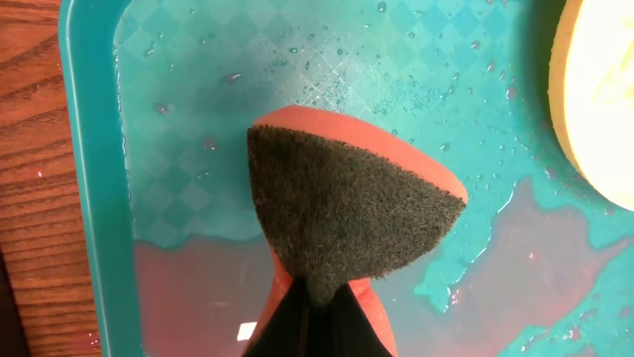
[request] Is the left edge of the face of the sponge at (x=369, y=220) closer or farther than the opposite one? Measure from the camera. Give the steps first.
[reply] Normal (right, down, forward): [0.12, 0.16, -0.98]
Result: closer
